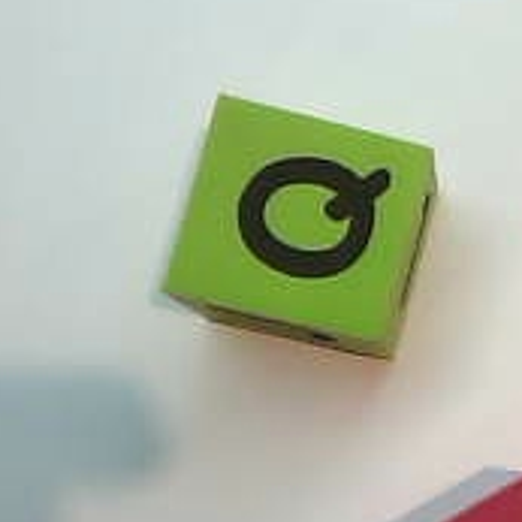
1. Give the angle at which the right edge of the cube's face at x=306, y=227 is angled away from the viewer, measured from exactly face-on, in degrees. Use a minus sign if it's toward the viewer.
-6
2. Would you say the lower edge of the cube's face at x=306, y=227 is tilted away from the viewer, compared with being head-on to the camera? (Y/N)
N
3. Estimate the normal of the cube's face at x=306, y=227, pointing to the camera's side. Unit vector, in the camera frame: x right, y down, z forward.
[-0.14, -0.15, -0.98]
